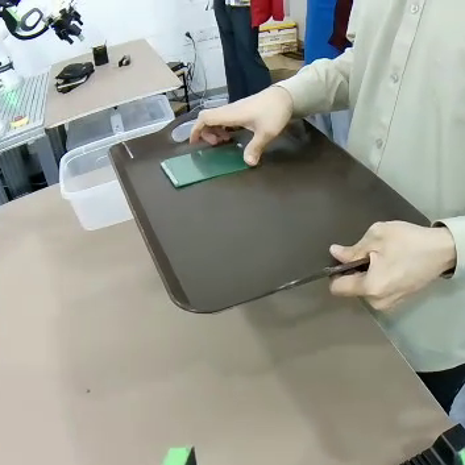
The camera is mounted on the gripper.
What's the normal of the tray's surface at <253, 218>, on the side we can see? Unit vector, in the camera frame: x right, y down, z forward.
[-0.04, -0.80, -0.60]
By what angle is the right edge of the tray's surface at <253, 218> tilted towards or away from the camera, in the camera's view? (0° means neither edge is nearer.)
0°.
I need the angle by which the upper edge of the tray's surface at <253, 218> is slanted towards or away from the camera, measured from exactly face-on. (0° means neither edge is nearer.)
55° away.
